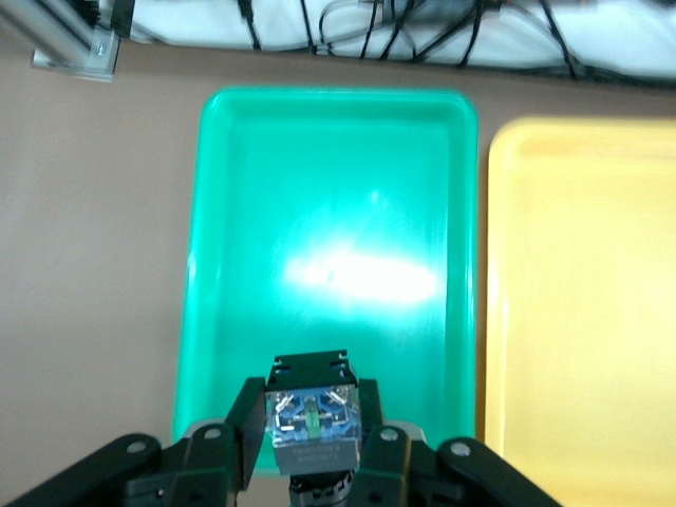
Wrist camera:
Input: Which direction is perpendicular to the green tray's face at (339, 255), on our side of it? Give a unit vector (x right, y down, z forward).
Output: [-0.06, -0.12, -0.99]
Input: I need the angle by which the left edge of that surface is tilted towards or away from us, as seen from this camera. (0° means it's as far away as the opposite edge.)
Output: 3 deg away
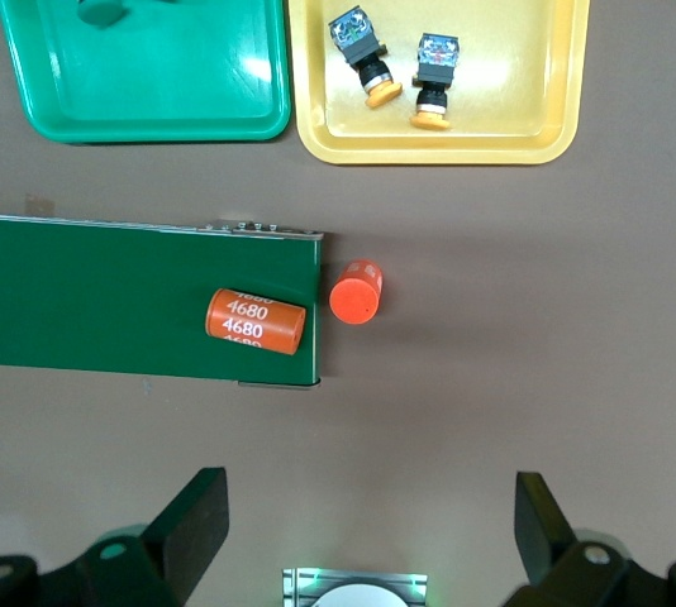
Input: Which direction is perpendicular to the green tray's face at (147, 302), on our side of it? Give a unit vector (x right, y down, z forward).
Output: [-0.12, 0.31, -0.95]
